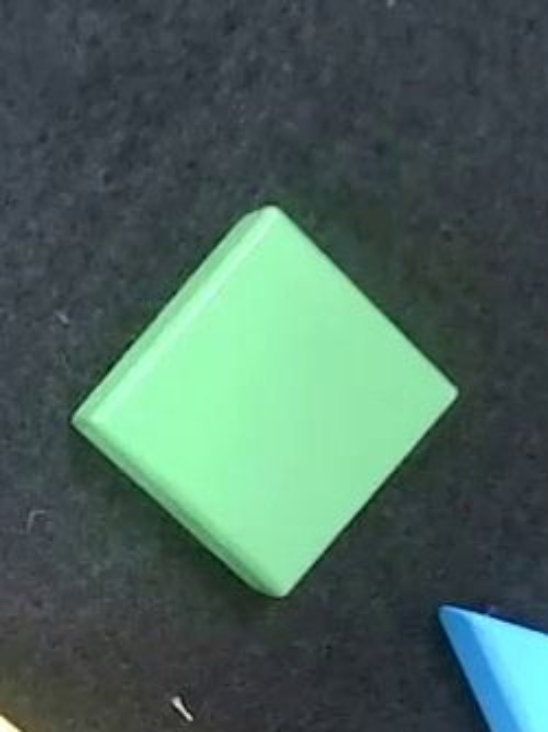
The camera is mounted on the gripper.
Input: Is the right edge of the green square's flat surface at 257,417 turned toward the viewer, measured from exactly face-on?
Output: no
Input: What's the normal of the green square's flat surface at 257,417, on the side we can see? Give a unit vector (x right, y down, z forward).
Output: [0.44, -0.05, -0.90]
